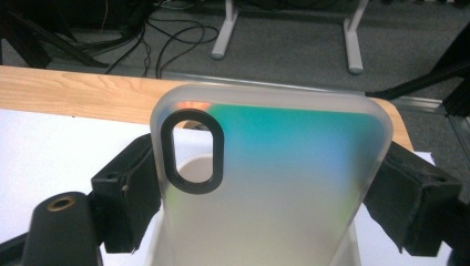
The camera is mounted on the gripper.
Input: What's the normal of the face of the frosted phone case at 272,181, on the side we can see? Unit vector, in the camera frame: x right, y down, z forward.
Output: (0.00, 0.47, -0.88)
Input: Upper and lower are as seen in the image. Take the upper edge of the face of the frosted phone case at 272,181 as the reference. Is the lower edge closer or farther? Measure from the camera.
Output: farther
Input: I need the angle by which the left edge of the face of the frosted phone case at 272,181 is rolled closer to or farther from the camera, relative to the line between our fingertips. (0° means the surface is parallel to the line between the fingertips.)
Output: 0°
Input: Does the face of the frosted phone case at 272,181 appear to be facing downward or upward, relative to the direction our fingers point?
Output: down
